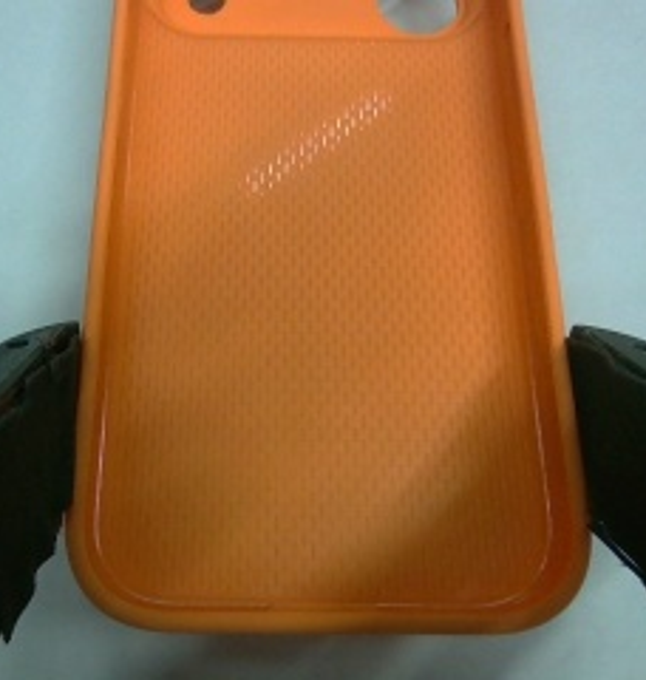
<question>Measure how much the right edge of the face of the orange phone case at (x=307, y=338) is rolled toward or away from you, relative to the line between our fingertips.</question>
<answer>2 deg toward</answer>
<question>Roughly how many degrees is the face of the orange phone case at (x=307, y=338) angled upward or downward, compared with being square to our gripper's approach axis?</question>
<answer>34 deg up</answer>
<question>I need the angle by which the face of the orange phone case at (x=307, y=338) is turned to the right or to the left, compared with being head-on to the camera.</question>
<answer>2 deg right</answer>
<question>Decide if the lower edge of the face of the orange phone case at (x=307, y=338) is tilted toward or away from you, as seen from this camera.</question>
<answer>toward</answer>
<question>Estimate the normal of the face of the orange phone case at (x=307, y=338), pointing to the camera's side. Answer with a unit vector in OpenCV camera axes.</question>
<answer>[0.06, -0.28, -0.96]</answer>
